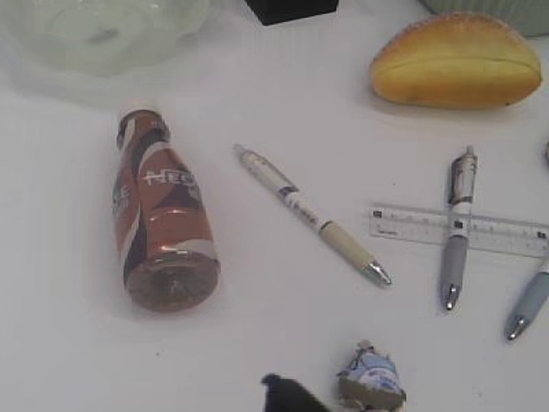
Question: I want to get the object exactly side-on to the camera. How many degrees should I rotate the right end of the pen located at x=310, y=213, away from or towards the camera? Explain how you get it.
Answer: Ends: right x=388, y=285; left x=236, y=145
Axis, left to right (right, down, forward): (0.64, 0.63, -0.44)
Result: Turn it away from the camera by 24 degrees

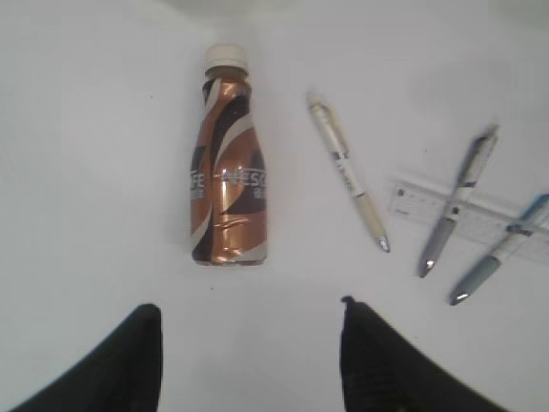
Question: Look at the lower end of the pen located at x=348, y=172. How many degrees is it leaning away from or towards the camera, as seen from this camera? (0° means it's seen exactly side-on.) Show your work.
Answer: Ends: lower x=387, y=253; upper x=310, y=91
Axis, upper to lower (right, down, forward): (0.43, 0.90, 0.05)
Result: Away by 3 degrees

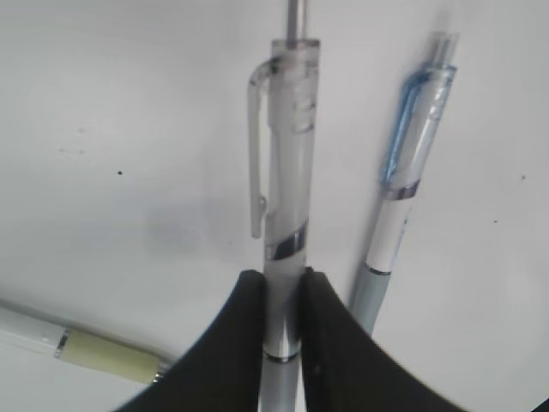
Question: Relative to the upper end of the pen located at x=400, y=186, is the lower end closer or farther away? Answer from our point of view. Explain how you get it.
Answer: Ends: lower x=361, y=331; upper x=442, y=32
Axis, upper to lower (right, down, forward): (-0.17, 0.93, 0.32)
Result: Farther away

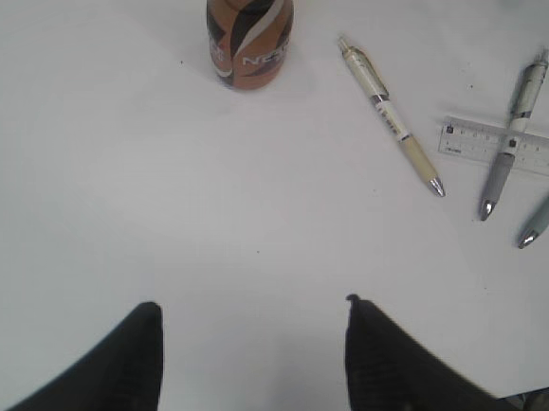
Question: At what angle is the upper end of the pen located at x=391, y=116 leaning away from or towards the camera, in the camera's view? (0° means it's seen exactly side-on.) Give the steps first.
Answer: Ends: upper x=341, y=36; lower x=442, y=197
Axis, lower to upper (right, down, forward): (-0.51, -0.86, 0.04)
Result: Away by 4 degrees

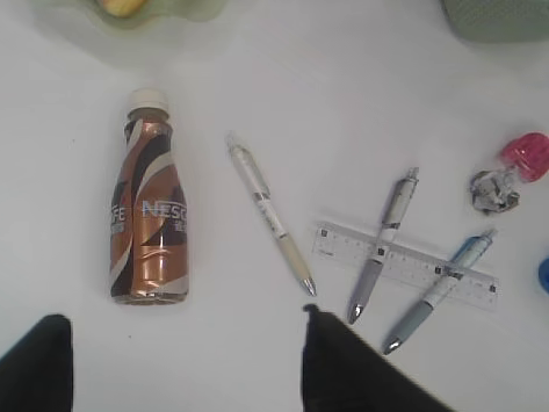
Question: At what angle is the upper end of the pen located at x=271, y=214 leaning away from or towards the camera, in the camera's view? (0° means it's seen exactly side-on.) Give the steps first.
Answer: Ends: upper x=230, y=135; lower x=313, y=296
Axis, lower to upper (right, down, forward): (-0.46, -0.89, 0.06)
Result: Away by 3 degrees

